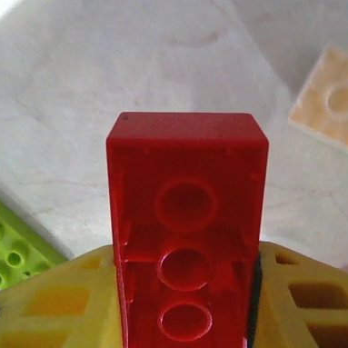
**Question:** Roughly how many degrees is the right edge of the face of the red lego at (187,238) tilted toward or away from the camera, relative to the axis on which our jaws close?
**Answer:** 1° toward.

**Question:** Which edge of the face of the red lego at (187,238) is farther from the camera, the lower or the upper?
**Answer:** Lower.

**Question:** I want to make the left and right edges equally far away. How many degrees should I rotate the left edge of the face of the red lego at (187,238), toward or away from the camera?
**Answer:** Turn it 1° toward the camera.

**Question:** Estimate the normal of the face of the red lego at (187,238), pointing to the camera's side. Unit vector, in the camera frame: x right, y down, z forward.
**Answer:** (-0.04, 0.38, -0.92)

